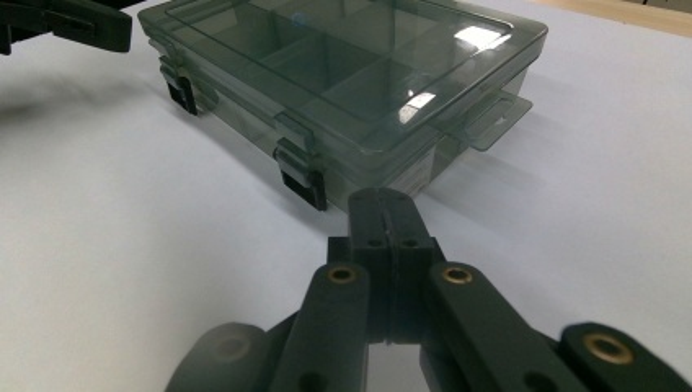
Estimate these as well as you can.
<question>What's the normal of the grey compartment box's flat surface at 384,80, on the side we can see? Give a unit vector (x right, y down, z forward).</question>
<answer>x=-0.07, y=-0.70, z=-0.71</answer>
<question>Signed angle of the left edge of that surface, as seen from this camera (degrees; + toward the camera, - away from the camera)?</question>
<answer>-1</answer>
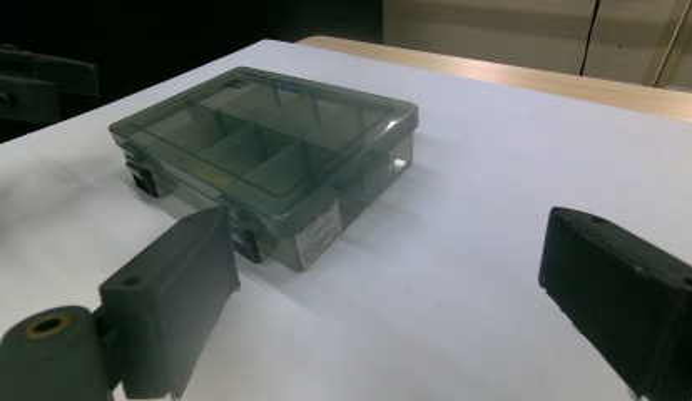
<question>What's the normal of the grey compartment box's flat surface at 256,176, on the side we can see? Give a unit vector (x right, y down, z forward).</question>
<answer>x=-0.11, y=-0.78, z=-0.62</answer>
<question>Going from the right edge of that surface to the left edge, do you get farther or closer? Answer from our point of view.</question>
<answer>Farther</answer>
